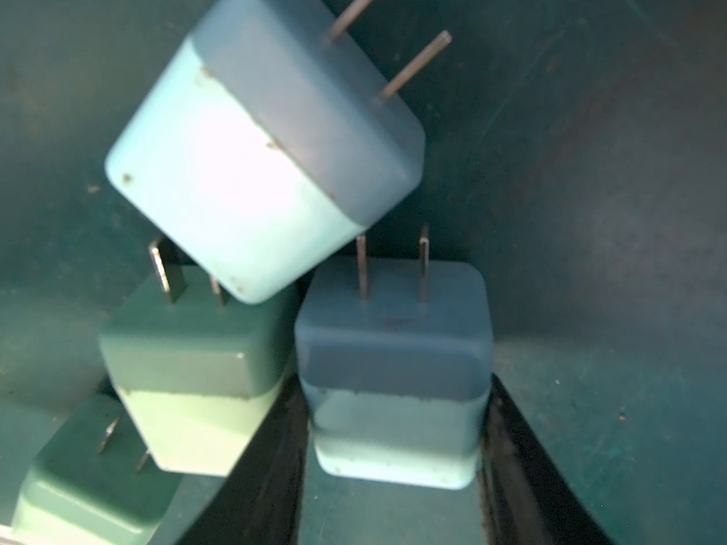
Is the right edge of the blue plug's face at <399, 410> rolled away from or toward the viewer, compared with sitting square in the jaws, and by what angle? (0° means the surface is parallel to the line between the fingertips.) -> toward by 8 deg
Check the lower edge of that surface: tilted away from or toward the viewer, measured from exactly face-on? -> away
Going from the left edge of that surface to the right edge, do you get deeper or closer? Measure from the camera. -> closer
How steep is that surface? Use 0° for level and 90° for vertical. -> 4 deg
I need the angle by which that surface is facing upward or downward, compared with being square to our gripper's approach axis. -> up by 6 deg
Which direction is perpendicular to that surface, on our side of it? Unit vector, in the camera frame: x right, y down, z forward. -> [-0.19, 0.52, -0.83]
